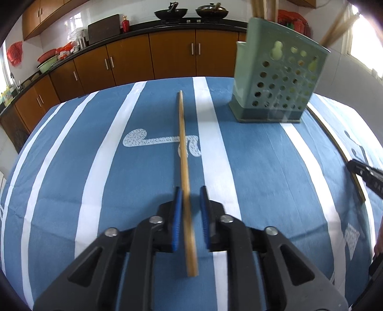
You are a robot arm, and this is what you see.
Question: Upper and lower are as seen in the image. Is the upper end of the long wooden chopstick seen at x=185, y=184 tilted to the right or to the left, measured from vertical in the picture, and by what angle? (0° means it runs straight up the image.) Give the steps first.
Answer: Ends: upper x=180, y=90; lower x=192, y=276
Result: 4° to the left

